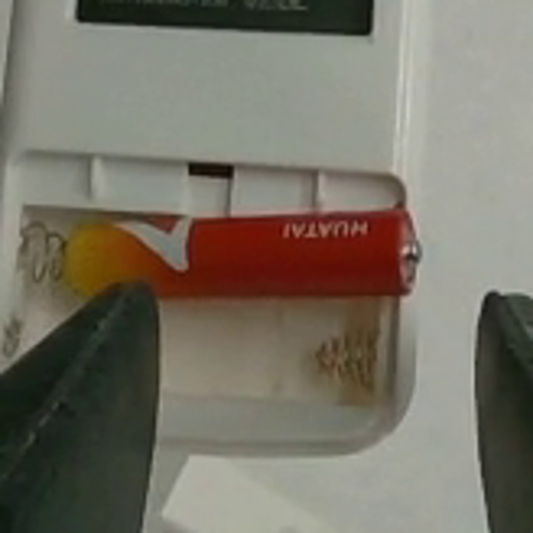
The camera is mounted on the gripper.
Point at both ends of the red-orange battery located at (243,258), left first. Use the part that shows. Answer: (66,257) and (417,258)
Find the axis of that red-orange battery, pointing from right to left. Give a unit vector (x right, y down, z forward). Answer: [-0.99, -0.01, 0.14]
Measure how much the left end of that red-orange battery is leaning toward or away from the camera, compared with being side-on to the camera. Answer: Away by 9°.
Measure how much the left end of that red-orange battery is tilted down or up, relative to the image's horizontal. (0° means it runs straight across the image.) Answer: 0°.
